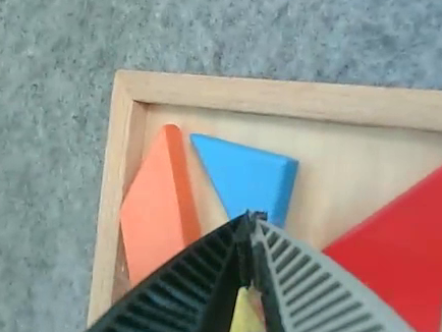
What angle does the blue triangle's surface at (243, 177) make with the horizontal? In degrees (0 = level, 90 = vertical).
3 degrees
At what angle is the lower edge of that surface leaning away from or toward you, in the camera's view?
0 degrees
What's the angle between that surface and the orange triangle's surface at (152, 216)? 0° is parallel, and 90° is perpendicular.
1 degree
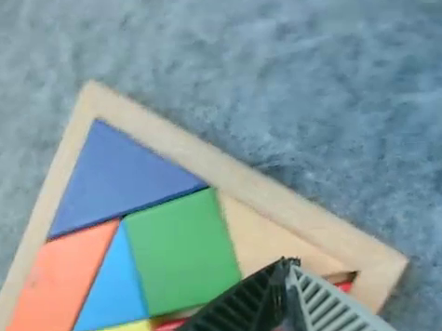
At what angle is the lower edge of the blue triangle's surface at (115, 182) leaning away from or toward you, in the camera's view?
toward me by 4 degrees
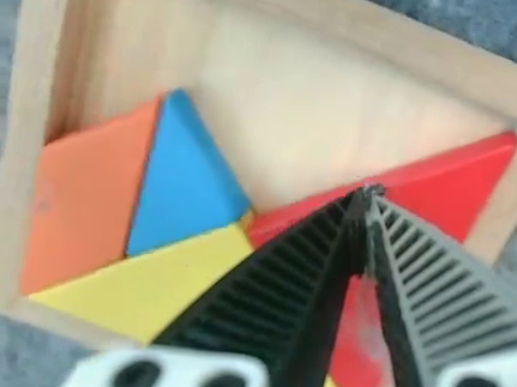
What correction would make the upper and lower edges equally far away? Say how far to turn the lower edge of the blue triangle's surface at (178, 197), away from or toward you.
turn it toward me by 32 degrees
